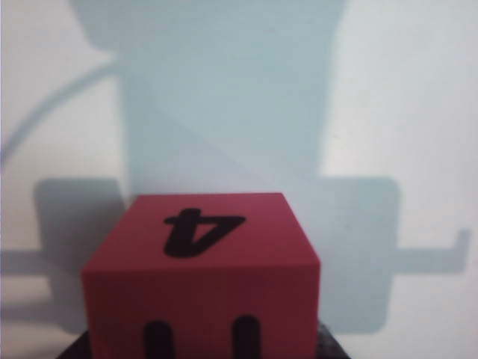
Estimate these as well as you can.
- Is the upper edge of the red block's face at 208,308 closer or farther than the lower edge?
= Closer
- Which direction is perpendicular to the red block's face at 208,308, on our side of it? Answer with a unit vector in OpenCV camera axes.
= x=0.03, y=0.21, z=-0.98
